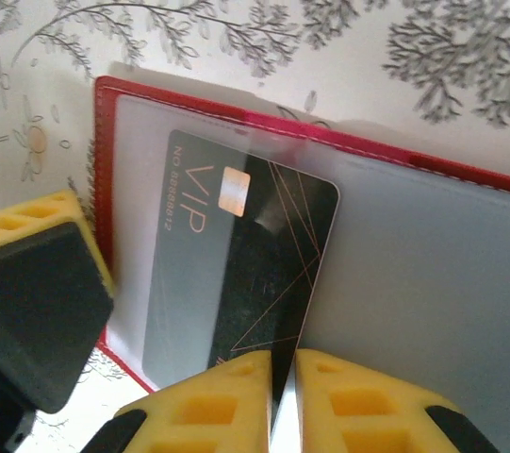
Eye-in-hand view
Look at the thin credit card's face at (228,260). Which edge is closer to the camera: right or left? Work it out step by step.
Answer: Normal (right, down, forward): [-0.56, 0.17, -0.81]
Result: right
